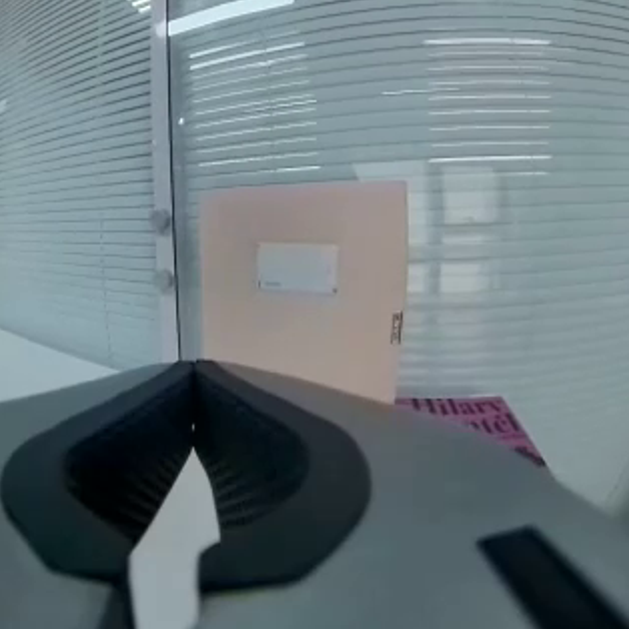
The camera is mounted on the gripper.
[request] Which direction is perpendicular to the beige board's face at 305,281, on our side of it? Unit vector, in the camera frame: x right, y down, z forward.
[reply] (-0.08, 0.33, -0.94)
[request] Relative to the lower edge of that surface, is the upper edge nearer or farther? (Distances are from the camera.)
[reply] Nearer.
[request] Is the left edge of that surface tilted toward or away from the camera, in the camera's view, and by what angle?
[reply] 6° away.
